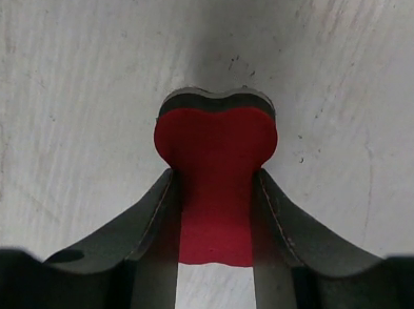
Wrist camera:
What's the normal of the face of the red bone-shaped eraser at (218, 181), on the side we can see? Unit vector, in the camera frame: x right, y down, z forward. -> [-0.04, 0.55, -0.84]
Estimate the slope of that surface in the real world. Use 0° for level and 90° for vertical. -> 6°
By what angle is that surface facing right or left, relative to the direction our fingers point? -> 1° left
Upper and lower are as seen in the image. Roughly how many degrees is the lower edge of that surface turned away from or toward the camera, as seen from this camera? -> 37° away from the camera
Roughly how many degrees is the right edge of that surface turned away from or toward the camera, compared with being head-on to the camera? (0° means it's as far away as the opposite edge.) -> 1° toward the camera
